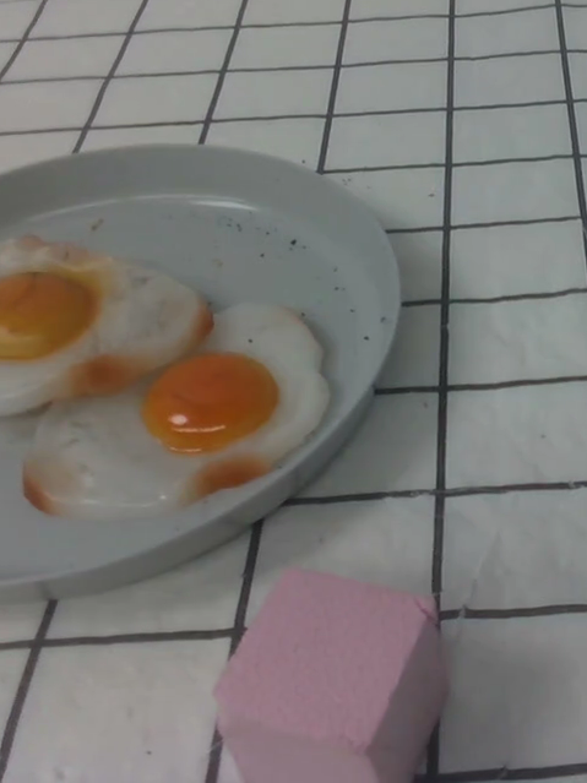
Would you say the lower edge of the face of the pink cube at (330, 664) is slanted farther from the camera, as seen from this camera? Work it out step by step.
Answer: Normal (right, down, forward): [-0.20, -0.67, -0.72]
Result: no
